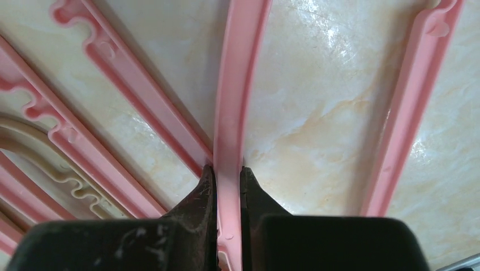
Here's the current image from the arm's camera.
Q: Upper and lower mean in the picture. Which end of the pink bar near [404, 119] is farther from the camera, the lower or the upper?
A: The lower end
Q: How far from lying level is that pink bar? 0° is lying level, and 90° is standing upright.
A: 0°
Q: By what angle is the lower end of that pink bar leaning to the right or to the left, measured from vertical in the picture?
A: 18° to the left
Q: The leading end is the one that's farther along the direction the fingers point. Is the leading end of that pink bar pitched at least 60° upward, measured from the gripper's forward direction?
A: Yes
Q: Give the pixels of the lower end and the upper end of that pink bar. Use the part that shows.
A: [371, 218] and [442, 0]
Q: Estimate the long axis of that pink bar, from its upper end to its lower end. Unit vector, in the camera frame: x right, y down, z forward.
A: x=0.11, y=0.82, z=0.56
